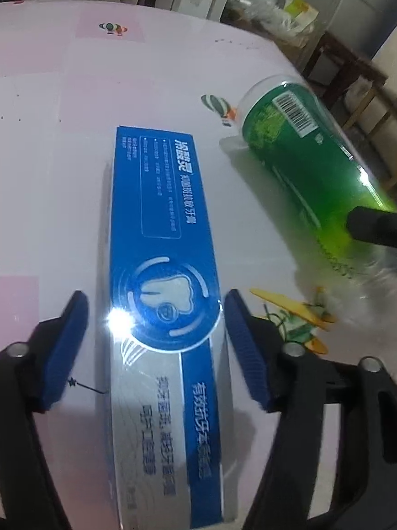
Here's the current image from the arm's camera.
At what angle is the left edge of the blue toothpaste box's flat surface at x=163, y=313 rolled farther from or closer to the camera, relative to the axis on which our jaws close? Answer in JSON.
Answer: {"direction": "closer", "degrees": 10}
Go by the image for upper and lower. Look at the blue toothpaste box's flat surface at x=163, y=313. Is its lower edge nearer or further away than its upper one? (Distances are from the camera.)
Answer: nearer
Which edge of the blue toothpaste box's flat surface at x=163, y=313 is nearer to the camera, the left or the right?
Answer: the left edge
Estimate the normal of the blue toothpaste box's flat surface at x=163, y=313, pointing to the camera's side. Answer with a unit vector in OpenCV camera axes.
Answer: [0.30, -0.41, -0.86]
